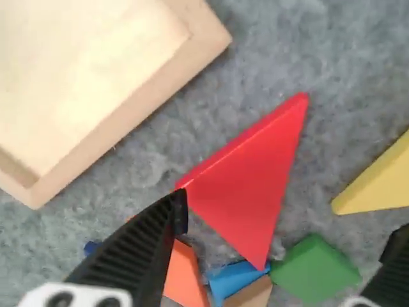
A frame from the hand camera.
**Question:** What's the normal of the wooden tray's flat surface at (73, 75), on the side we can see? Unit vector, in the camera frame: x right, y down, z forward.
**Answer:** [-0.08, 0.44, -0.89]

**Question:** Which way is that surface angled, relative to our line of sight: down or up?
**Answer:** down

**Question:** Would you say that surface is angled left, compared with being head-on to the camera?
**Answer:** yes

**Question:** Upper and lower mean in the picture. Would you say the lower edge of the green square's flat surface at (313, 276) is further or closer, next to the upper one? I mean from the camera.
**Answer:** further

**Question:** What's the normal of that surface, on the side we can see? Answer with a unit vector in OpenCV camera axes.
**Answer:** [-0.11, 0.48, -0.87]

